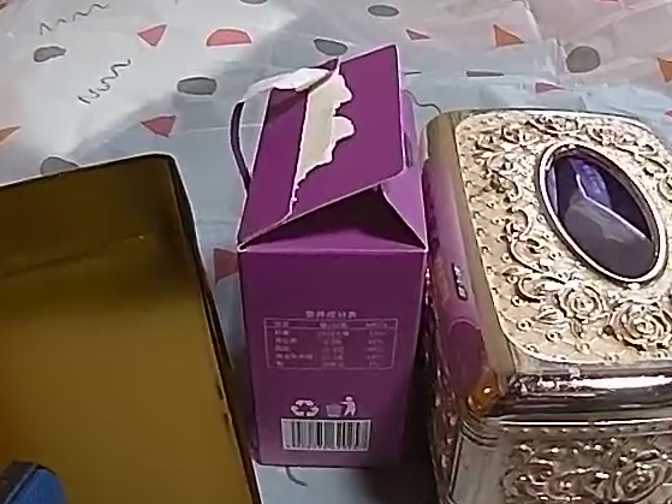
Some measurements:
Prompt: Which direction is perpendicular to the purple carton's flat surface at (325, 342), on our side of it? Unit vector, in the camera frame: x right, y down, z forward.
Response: x=0.01, y=0.62, z=-0.78

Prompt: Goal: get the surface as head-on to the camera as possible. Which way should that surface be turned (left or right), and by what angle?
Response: 0°.

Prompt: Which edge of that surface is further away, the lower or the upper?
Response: Lower.

